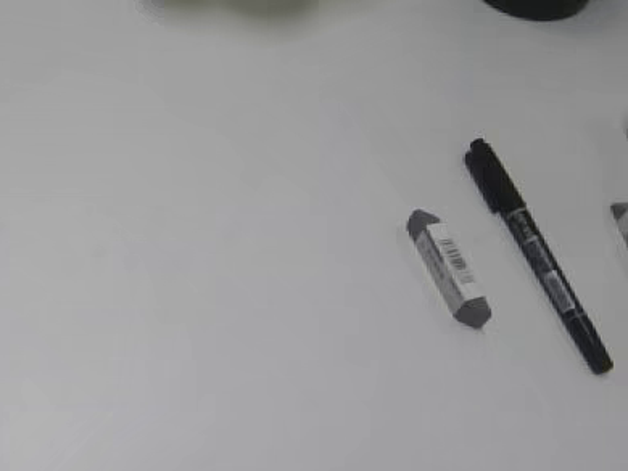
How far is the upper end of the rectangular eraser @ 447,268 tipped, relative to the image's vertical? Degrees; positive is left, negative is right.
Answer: 30
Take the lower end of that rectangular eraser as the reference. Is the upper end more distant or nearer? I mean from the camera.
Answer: More distant.
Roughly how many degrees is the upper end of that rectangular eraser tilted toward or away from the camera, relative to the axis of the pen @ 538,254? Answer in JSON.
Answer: {"direction": "none", "degrees": 0}
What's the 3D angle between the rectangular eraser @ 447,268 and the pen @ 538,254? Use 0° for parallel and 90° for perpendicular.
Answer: 2°.
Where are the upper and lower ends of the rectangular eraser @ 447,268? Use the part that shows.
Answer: 414,211 and 480,327
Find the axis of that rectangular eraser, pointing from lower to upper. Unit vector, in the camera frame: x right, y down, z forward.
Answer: x=-0.38, y=-0.79, z=0.48
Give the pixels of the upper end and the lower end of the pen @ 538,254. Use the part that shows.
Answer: 472,142 and 606,372
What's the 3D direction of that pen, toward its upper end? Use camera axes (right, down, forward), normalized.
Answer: x=-0.36, y=-0.80, z=0.48
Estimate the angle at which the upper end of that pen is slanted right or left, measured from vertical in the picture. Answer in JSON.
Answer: {"direction": "left", "degrees": 30}
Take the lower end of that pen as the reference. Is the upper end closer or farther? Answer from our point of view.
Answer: Farther.
